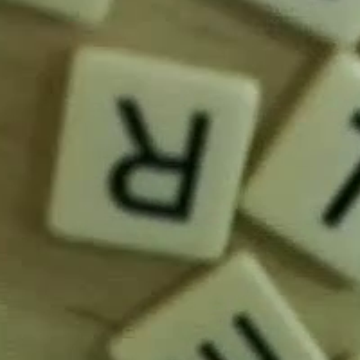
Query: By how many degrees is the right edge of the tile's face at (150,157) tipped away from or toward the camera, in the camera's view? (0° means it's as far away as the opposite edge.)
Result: Away by 6 degrees
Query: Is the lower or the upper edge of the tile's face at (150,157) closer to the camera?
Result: Upper
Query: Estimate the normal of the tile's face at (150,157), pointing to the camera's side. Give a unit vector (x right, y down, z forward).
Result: (0.12, 0.27, -0.95)
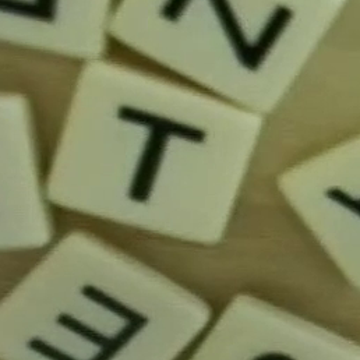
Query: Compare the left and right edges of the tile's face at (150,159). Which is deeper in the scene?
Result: Left
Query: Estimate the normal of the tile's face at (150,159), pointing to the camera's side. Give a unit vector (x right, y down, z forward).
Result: (-0.23, 0.33, -0.92)
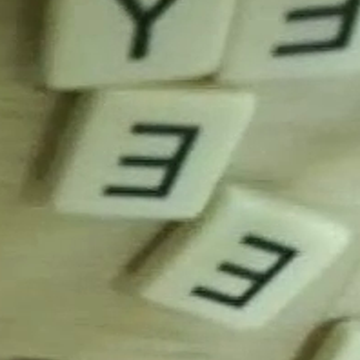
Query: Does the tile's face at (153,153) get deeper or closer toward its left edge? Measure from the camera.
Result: Closer
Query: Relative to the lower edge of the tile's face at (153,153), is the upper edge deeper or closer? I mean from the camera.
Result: Closer
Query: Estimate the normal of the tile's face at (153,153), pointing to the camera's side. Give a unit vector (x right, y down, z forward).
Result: (0.36, 0.62, -0.70)
